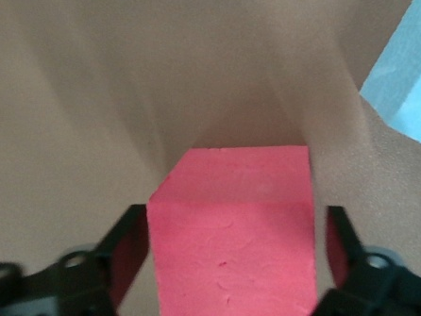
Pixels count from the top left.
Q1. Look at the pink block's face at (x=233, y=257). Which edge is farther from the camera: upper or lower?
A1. Lower

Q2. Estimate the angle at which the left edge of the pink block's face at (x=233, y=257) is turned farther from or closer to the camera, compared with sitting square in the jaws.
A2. 6° farther

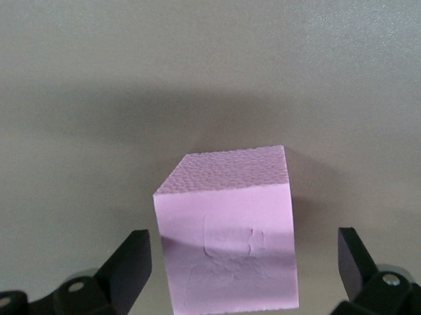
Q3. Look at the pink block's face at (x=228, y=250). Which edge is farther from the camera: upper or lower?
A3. Lower

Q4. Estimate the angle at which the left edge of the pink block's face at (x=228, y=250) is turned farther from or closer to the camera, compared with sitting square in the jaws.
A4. 1° farther

